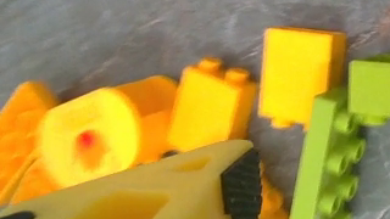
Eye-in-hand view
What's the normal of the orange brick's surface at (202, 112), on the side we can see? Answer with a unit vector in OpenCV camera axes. [-0.65, 0.15, -0.74]
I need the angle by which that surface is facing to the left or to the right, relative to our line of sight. 40 degrees left.
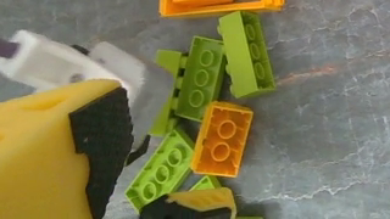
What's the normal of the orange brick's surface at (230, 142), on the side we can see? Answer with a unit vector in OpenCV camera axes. [-0.02, 0.17, -0.99]
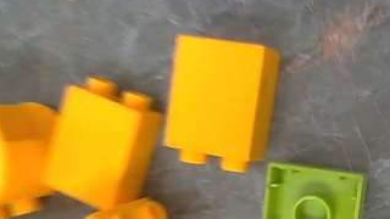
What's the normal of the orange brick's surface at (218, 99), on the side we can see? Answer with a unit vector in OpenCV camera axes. [-0.50, -0.04, -0.86]
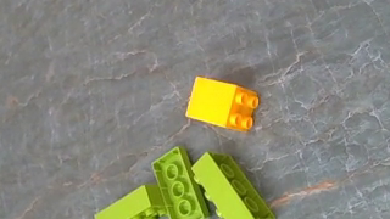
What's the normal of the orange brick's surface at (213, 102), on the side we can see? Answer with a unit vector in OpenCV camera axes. [-0.58, -0.17, -0.80]
